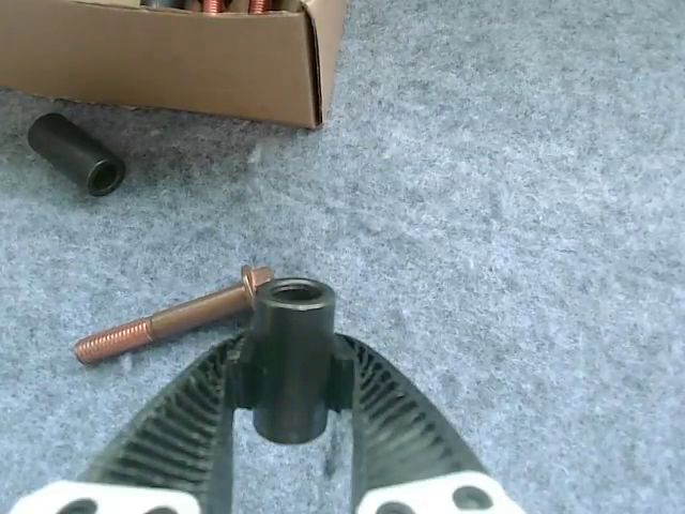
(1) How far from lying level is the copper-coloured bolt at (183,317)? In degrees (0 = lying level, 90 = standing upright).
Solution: 6 deg.
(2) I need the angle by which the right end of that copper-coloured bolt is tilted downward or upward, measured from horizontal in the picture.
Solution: 21 deg up.
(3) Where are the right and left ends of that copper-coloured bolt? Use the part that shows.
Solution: (276,281) and (77,358)
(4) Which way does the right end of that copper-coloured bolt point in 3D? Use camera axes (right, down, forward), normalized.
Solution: x=0.93, y=-0.36, z=-0.02
